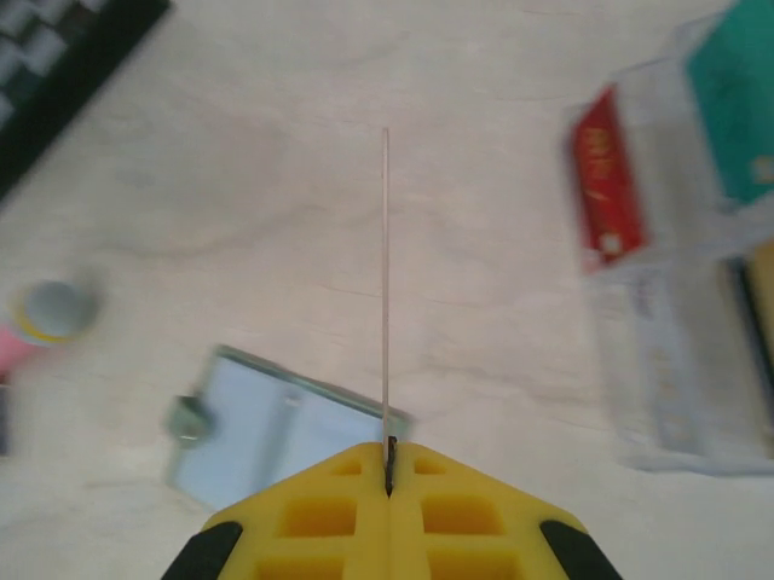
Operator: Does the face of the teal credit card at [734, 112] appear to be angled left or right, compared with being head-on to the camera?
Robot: Left
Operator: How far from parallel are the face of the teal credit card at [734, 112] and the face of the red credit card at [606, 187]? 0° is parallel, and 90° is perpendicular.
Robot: 7 degrees
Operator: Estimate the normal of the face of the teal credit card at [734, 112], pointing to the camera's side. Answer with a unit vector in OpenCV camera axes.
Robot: x=-1.00, y=0.08, z=-0.02
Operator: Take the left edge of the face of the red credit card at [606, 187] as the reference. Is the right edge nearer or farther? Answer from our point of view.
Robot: Nearer
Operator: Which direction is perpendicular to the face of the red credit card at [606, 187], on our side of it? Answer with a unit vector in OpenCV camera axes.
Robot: x=-0.99, y=0.04, z=-0.13
